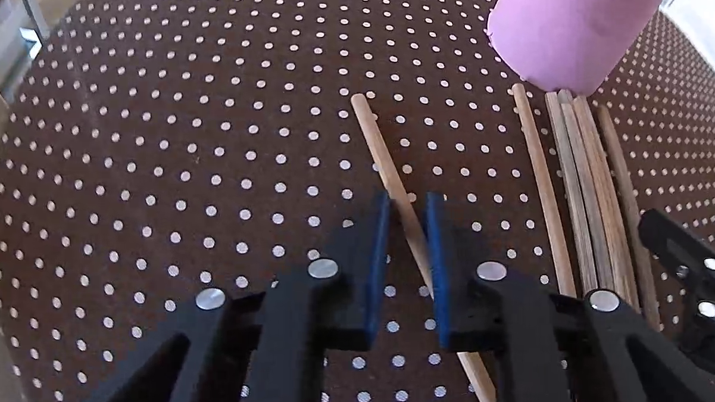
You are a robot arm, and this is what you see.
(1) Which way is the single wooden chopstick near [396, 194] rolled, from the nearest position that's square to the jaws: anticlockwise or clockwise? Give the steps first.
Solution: Ends: upper [357, 93]; lower [438, 293]
Axis, lower to upper (right, down, forward): [-0.31, -0.89, 0.33]
Fingers: [0.12, -0.49, 0.86]
Result: anticlockwise
